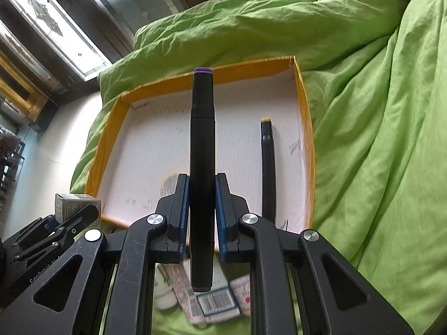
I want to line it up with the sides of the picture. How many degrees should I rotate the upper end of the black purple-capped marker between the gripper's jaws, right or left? Turn it left by 1 degree
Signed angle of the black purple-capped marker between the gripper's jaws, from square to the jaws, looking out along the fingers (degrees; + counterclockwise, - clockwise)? -1
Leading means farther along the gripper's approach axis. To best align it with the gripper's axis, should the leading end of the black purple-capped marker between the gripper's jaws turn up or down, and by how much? Turn it down by 65 degrees
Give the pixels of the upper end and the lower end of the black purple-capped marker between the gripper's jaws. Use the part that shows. (x=203, y=67) and (x=201, y=292)
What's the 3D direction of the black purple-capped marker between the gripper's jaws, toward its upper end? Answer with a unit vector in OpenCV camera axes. x=0.00, y=-1.00, z=-0.01
